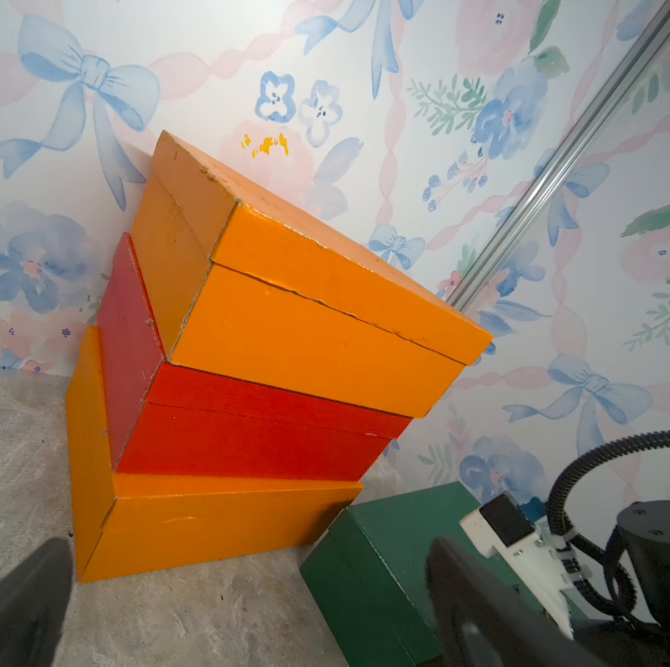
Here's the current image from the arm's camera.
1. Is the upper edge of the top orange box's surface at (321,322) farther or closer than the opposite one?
closer
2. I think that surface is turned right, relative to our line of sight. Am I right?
yes
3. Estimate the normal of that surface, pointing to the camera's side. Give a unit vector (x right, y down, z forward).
(0.48, 0.58, -0.65)
